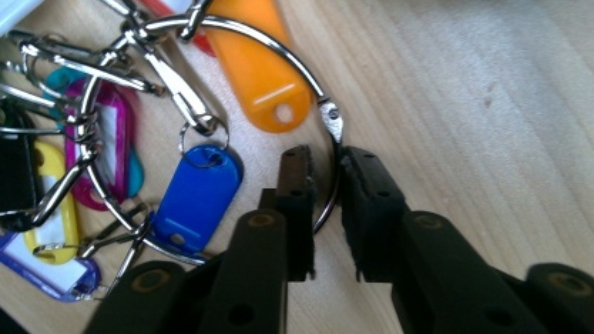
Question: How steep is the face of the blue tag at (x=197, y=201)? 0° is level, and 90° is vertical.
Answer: 1°.

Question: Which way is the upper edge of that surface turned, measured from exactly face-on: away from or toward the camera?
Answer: Toward.

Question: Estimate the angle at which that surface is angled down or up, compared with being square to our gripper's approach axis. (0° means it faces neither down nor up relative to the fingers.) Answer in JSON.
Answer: {"direction": "down", "degrees": 1}

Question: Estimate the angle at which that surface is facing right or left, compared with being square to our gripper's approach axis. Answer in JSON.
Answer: {"direction": "left", "degrees": 4}

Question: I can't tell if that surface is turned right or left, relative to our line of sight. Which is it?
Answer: Left.

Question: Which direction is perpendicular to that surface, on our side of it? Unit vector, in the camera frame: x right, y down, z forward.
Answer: (-0.08, 0.33, -0.94)

